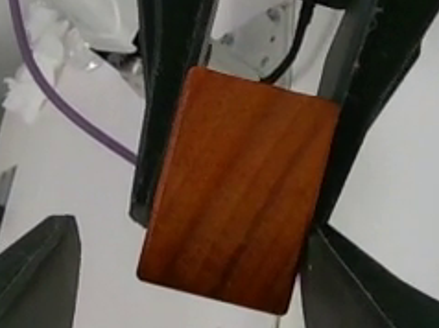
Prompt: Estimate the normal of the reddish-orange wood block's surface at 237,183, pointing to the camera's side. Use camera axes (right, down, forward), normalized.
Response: (0.04, -0.03, -1.00)

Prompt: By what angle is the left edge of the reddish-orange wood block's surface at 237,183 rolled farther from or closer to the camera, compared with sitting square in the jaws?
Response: 0°.

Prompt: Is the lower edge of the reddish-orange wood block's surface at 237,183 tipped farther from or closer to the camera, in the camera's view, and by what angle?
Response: 0°.

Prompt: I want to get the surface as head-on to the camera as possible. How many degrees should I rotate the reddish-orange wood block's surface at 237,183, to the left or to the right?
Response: Turn it left by 4°.

